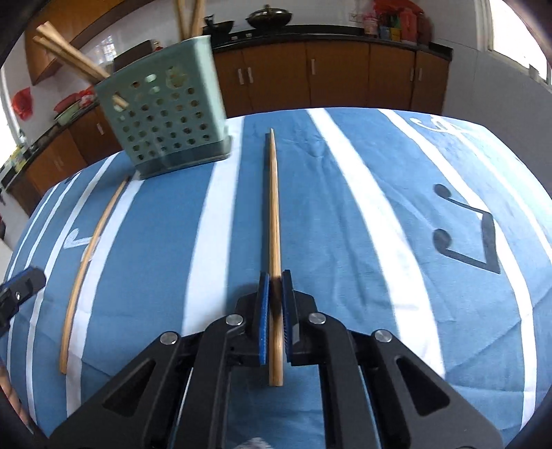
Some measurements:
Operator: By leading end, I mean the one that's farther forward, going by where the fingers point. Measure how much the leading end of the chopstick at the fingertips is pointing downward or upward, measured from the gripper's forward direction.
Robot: up by 36 deg
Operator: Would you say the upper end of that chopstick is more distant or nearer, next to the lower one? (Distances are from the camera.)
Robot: more distant
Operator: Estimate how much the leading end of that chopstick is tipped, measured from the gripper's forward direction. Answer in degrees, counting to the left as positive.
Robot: 1
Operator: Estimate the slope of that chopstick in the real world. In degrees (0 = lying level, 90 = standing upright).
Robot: 1 deg
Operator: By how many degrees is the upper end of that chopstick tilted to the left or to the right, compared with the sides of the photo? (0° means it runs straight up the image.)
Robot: left by 1 deg
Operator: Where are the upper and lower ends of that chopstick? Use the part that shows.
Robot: (272, 128) and (277, 386)
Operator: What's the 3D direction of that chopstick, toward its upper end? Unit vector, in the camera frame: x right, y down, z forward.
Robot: [-0.02, -0.78, 0.63]
